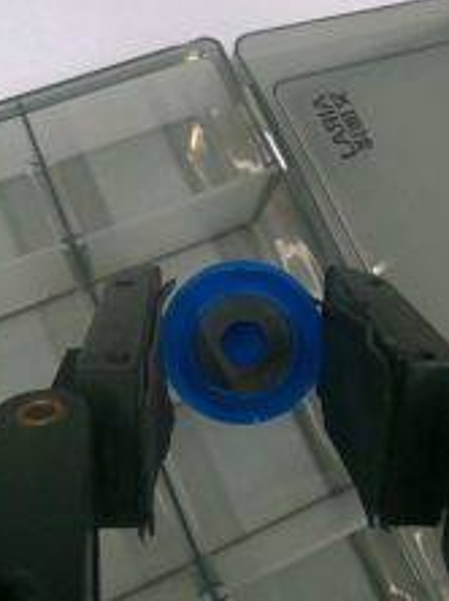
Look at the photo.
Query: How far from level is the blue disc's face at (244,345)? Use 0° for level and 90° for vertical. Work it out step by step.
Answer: Normal (right, down, forward): [0.07, -0.01, -1.00]
Up: [0.11, -0.23, -0.97]
Result: 13°
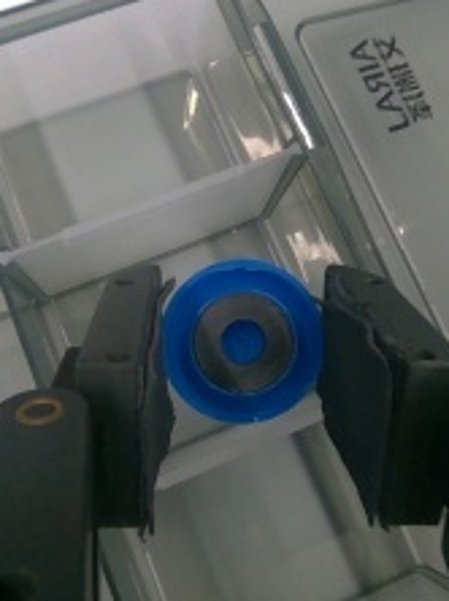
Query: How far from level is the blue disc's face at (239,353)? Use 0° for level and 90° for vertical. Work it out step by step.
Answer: Normal (right, down, forward): [-0.02, 0.05, -1.00]
Up: [0.10, -0.17, -0.98]
Result: 14°
